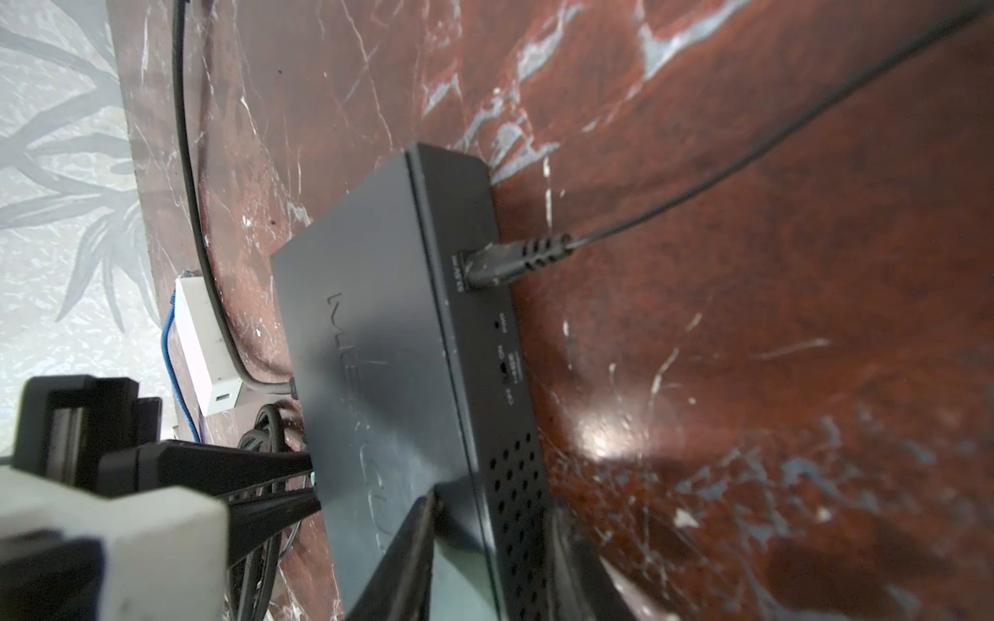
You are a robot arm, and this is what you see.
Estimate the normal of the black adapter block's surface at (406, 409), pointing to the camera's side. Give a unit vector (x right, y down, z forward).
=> (-0.62, 0.17, -0.77)
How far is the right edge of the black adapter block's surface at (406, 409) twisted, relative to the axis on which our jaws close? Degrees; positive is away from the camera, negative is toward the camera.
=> -41
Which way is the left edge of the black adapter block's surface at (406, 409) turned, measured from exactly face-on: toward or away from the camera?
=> Away
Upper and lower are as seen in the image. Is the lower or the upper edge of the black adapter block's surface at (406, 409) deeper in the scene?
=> Lower
